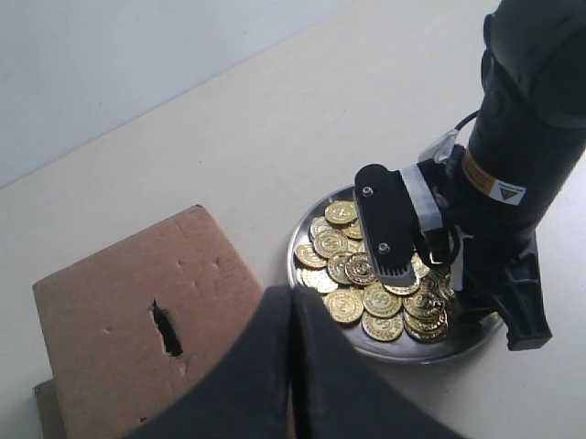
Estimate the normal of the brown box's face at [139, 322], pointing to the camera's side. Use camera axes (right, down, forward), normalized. (-0.11, -0.67, -0.74)
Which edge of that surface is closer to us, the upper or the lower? the lower edge
